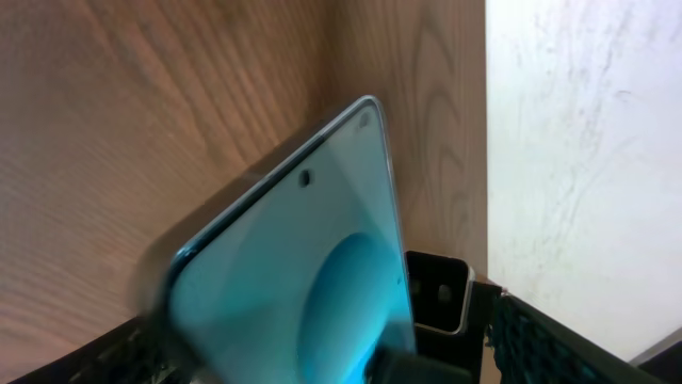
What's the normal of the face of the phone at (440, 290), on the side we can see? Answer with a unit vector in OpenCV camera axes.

[-0.40, -0.32, -0.86]

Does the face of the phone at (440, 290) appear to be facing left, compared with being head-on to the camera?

Yes.

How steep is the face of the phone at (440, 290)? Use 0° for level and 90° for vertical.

82°.

